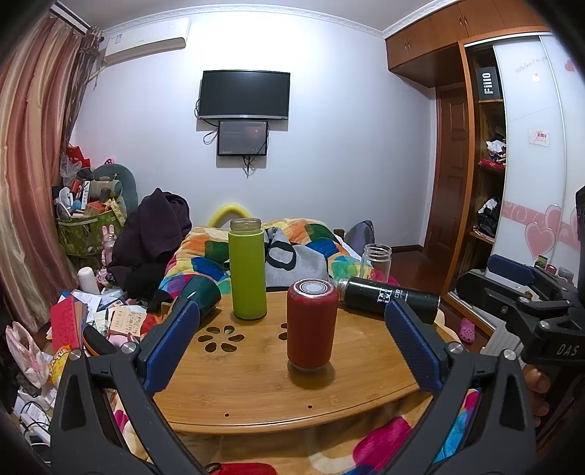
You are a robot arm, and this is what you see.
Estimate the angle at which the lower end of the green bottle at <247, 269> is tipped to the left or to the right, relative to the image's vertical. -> To the right by 2°
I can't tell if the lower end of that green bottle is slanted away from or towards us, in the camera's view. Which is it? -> Away from us
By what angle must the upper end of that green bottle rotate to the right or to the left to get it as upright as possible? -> Turn it to the left by 1°
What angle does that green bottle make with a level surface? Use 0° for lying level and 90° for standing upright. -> 88°
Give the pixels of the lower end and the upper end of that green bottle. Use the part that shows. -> <250, 319> and <246, 218>
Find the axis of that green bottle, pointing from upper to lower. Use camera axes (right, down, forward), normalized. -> (-0.03, 0.97, 0.22)
